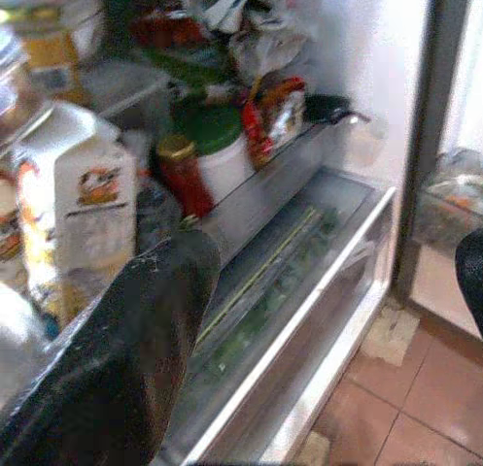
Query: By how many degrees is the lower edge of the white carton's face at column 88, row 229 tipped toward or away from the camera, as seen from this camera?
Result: 25° away.
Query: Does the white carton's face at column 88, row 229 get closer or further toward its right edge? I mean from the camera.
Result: Further.
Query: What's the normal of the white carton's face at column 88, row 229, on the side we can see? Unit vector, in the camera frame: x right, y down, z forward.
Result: x=0.67, y=0.39, z=-0.63
